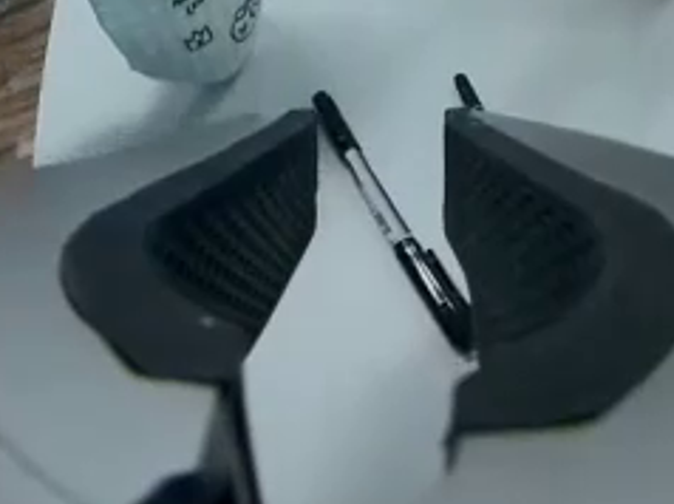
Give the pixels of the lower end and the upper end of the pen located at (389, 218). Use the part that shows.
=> (479, 348) and (315, 93)
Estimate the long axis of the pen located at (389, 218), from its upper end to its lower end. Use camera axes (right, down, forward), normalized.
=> x=0.41, y=0.81, z=-0.42
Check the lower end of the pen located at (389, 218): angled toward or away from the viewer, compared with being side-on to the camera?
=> toward the viewer
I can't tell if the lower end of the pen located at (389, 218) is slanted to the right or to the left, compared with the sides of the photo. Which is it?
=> to the right
